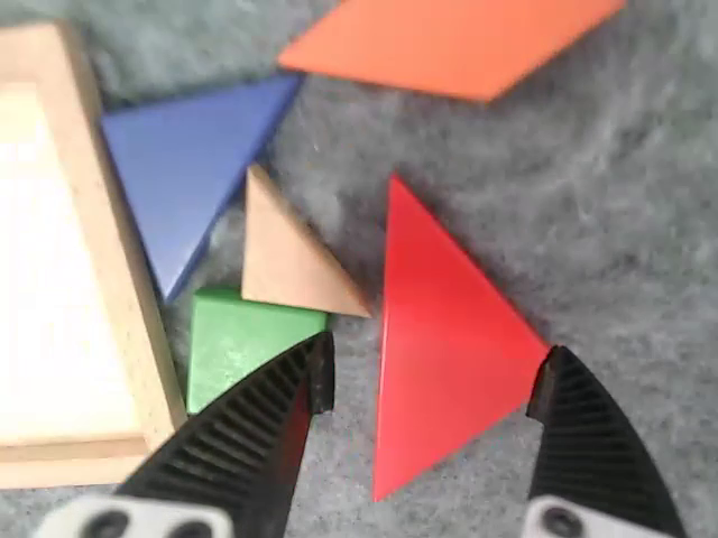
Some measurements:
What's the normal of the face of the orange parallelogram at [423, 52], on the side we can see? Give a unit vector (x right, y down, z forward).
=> x=-0.05, y=0.32, z=-0.94
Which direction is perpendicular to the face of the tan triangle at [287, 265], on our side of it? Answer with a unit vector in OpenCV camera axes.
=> x=-0.04, y=0.35, z=-0.93
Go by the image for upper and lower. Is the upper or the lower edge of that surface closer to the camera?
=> Upper
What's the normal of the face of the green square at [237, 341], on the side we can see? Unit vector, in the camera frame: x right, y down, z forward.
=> x=-0.05, y=0.28, z=-0.96
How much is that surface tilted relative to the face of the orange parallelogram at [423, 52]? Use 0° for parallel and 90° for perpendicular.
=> 3 degrees
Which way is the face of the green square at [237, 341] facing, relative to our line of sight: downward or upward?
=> Down
